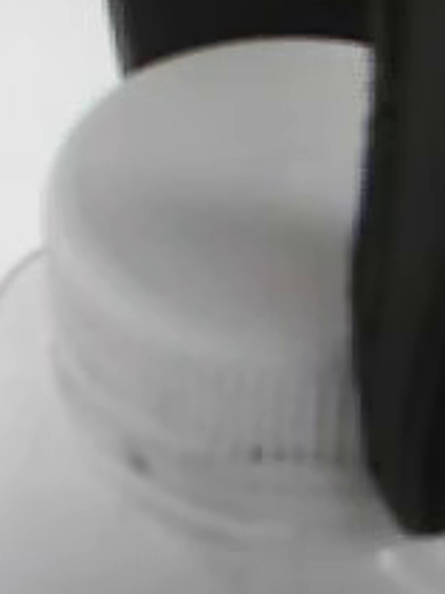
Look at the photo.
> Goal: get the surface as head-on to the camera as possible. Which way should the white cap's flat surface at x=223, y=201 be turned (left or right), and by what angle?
Turn it left by 7 deg
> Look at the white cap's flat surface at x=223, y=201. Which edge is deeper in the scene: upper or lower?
The upper edge
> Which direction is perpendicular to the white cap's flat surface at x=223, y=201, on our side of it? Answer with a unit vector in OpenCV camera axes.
(0.08, -0.64, -0.77)
